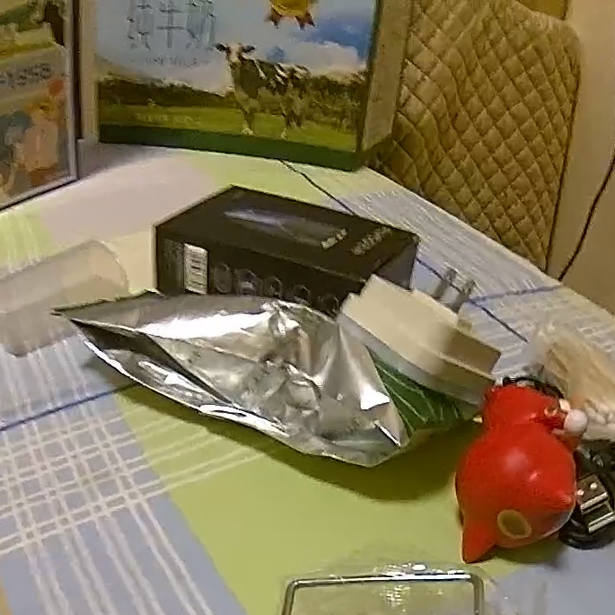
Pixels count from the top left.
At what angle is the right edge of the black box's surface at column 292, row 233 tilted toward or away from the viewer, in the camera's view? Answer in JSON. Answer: {"direction": "away", "degrees": 7}
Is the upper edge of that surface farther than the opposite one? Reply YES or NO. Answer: YES
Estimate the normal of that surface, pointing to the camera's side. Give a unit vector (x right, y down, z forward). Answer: (0.06, -0.85, -0.52)
